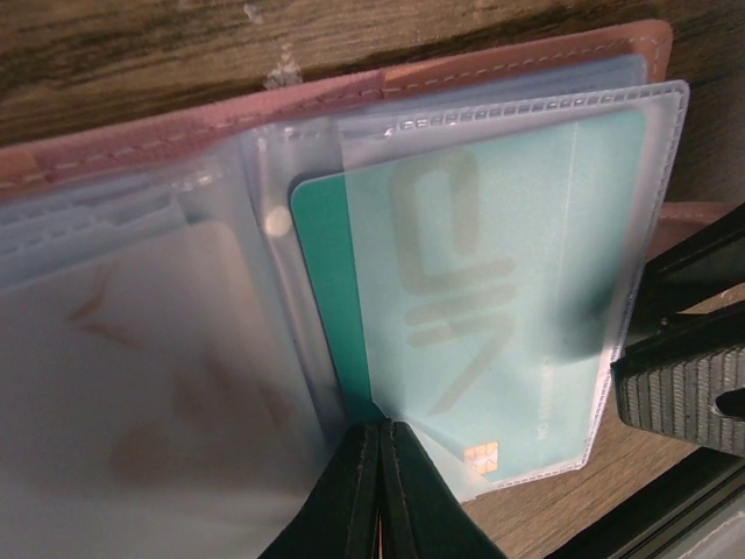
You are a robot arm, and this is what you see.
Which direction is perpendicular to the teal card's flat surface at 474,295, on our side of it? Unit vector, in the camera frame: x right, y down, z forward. x=0.27, y=0.49, z=-0.83
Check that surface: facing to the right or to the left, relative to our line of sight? right
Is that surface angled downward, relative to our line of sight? yes
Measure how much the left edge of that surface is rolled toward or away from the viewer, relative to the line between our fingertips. toward by 16 degrees
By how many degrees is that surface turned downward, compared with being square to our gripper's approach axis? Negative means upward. 6
